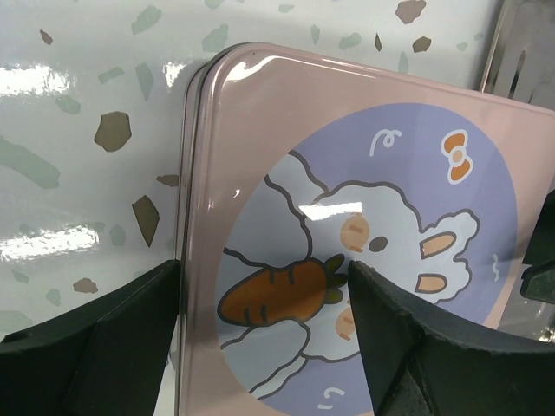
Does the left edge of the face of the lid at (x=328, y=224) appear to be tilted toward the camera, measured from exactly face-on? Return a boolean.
True

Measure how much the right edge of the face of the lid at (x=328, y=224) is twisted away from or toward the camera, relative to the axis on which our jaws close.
Away from the camera by 20 degrees

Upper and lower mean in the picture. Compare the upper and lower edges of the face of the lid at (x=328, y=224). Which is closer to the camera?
The upper edge

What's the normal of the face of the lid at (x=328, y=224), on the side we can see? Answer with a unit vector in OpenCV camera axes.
x=0.34, y=0.29, z=-0.89

